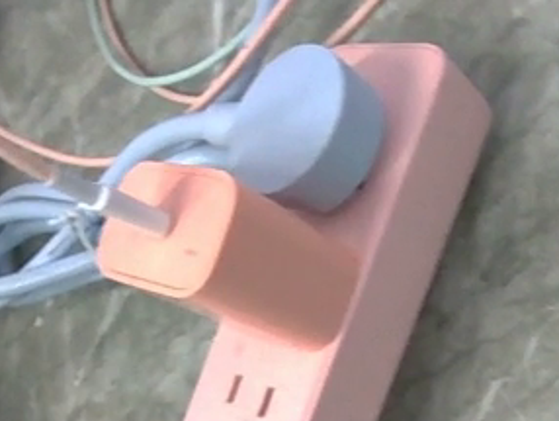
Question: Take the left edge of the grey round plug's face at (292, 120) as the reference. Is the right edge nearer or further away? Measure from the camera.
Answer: Nearer

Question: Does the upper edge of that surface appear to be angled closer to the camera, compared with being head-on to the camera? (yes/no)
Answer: No

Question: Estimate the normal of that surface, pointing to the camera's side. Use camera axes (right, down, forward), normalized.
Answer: [-0.63, -0.37, -0.68]

